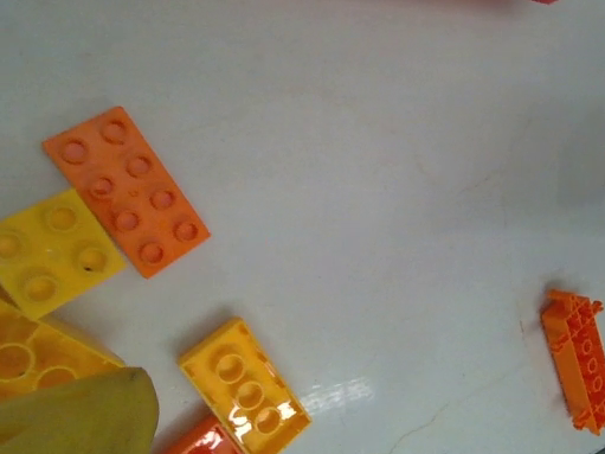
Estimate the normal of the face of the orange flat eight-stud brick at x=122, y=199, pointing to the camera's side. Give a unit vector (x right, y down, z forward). x=0.44, y=-0.04, z=-0.90
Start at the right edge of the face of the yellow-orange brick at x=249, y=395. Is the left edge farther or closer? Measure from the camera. Closer
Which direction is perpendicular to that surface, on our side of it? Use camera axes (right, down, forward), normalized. x=0.44, y=-0.05, z=-0.90
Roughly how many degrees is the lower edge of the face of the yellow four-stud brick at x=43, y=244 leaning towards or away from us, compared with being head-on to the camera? 2 deg away
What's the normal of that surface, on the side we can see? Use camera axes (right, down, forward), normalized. x=0.41, y=0.00, z=-0.91
